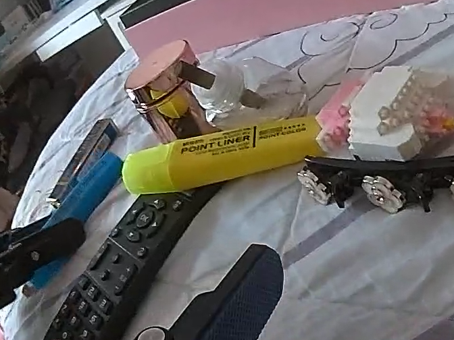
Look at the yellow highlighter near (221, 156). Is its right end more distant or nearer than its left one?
nearer
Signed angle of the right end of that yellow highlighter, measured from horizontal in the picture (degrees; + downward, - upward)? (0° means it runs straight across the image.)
-13
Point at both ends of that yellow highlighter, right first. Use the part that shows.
(322, 134) and (122, 179)
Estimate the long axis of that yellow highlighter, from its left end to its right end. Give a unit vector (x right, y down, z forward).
(0.94, -0.20, -0.28)
